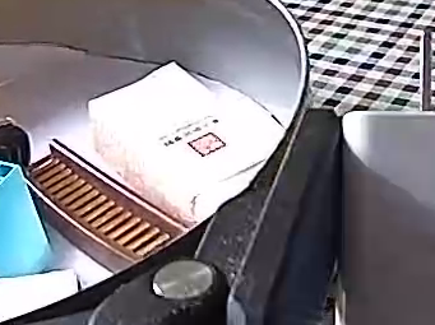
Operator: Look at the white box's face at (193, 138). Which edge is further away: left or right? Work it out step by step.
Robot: Normal (right, down, forward): x=-0.14, y=-0.79, z=-0.60
Result: the left edge
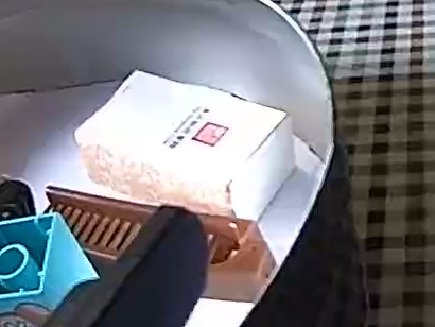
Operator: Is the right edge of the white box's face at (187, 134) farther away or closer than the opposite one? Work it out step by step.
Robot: Normal (right, down, forward): x=-0.26, y=-0.70, z=-0.66
Result: closer
